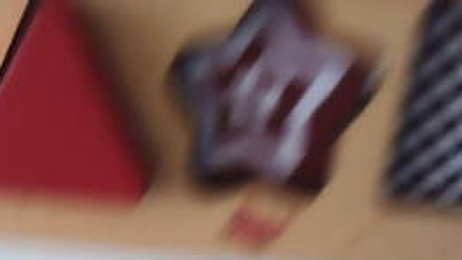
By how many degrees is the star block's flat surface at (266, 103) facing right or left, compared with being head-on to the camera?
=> Right by 3 deg
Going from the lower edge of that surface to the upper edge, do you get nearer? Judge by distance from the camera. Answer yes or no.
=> Yes
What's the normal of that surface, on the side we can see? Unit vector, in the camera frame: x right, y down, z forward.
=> (0.01, 0.27, -0.96)
